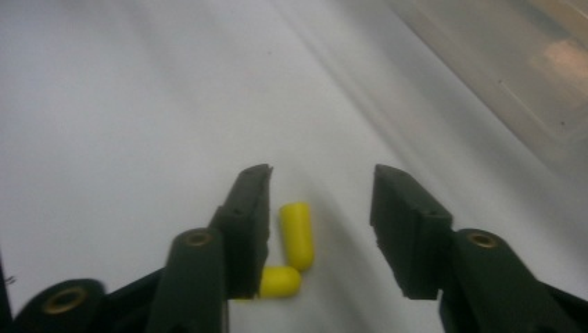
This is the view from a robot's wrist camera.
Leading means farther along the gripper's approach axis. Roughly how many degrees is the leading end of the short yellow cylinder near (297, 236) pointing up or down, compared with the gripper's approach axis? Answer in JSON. {"direction": "up", "degrees": 54}
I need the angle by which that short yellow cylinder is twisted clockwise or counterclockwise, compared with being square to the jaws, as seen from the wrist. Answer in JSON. {"direction": "counterclockwise", "degrees": 9}
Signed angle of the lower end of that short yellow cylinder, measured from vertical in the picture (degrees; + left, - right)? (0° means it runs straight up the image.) -7
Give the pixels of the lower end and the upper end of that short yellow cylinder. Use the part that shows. (302, 270) and (293, 203)
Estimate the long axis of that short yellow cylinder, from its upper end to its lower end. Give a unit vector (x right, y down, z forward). (0.13, 0.94, -0.31)
